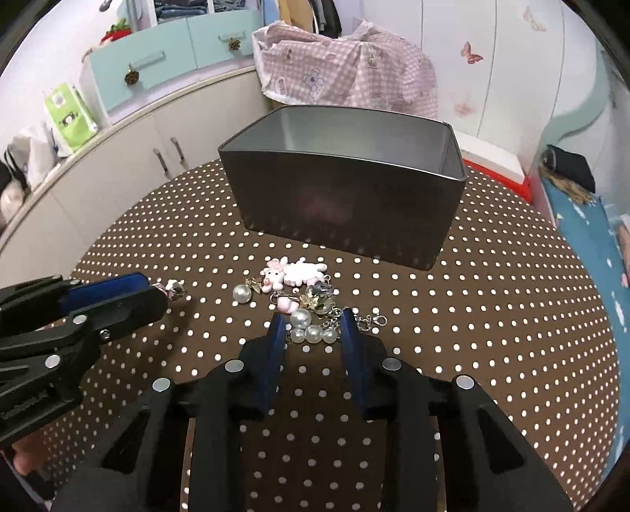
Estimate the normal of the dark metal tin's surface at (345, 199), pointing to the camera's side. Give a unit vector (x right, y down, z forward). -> (-0.35, 0.73, -0.58)
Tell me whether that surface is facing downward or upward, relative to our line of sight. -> down
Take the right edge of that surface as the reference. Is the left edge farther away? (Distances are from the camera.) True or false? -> true
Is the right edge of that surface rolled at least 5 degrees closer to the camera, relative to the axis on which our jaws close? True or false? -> true
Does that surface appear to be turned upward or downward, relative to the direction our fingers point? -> down
